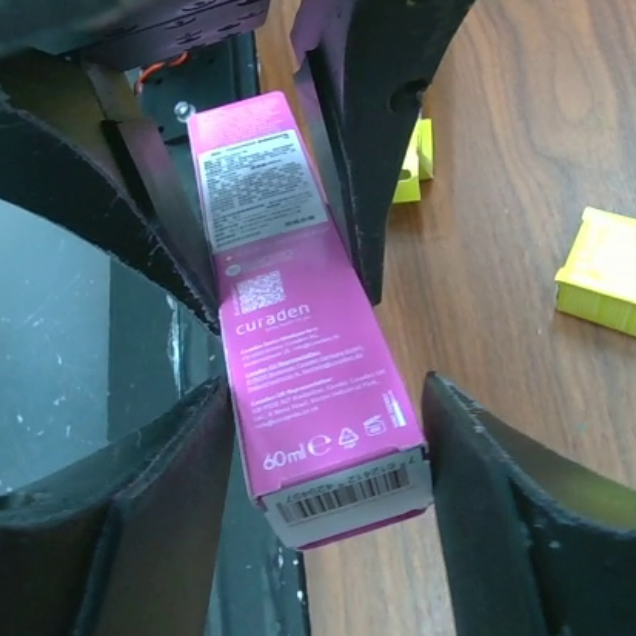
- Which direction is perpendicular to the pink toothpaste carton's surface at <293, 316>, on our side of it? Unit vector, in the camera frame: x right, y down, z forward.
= [-0.20, -0.64, -0.74]
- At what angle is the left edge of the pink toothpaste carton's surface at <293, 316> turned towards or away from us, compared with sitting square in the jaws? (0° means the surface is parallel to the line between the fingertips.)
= 11 deg away from us
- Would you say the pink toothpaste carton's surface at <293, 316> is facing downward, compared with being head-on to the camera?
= no
